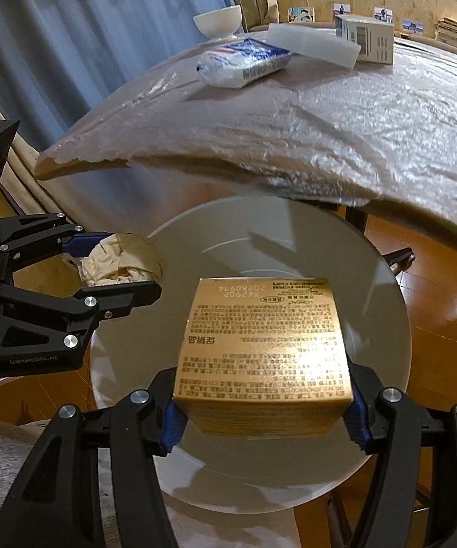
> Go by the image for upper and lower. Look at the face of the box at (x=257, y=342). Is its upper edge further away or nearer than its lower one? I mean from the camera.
further away
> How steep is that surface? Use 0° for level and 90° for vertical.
17°
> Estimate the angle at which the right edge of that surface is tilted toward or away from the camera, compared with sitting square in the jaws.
toward the camera by 3°
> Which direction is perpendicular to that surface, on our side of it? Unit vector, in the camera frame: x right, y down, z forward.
x=-0.16, y=-0.69, z=-0.71
